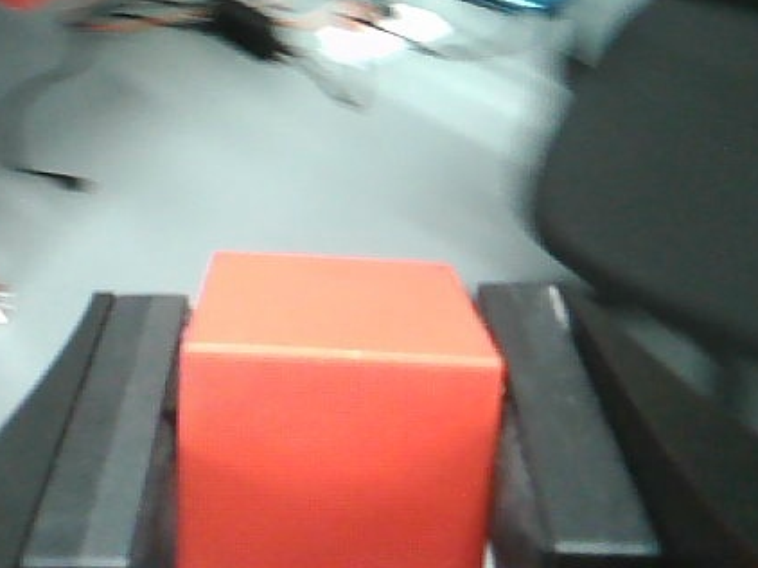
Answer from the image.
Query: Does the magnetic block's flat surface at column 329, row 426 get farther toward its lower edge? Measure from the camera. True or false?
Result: True
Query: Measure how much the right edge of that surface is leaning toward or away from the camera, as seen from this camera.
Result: Away from the camera by 2°
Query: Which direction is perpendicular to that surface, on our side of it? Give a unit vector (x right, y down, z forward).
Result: [0.08, 0.40, -0.91]
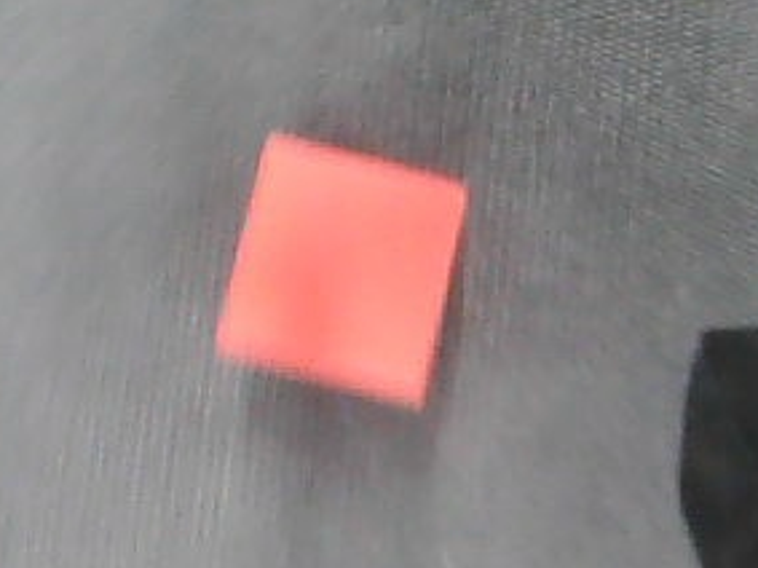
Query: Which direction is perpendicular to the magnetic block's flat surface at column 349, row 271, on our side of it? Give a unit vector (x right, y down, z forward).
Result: [-0.10, -0.01, -1.00]
